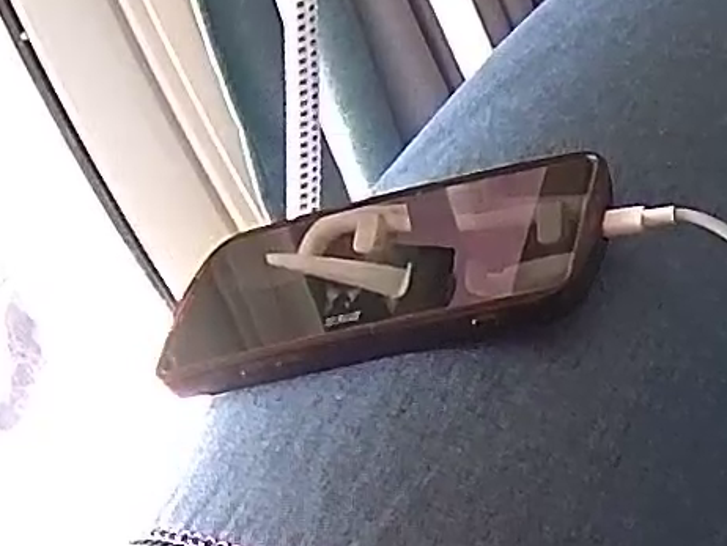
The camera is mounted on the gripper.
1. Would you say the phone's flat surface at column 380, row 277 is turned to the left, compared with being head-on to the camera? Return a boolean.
True
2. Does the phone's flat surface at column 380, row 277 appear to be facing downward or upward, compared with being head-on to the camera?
Up
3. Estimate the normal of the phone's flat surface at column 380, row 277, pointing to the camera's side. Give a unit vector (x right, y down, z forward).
(-0.41, -0.75, -0.52)
